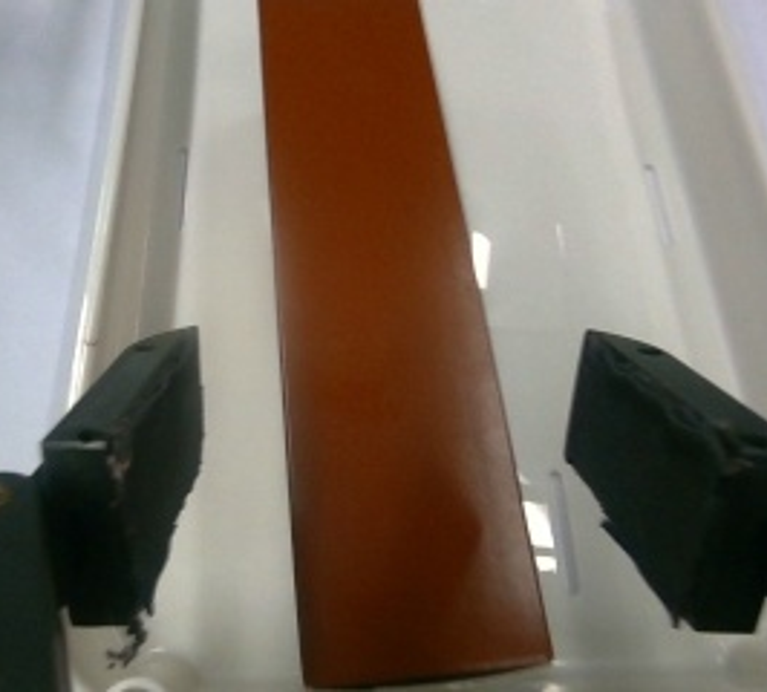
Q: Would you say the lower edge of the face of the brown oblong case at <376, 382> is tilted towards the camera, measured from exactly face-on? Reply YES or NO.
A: YES
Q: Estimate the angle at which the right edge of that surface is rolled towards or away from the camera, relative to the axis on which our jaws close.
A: Away by 1°.
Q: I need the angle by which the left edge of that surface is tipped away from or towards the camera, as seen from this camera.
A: Towards by 7°.
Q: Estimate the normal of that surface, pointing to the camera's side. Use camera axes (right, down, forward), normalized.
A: [0.12, -0.38, -0.92]
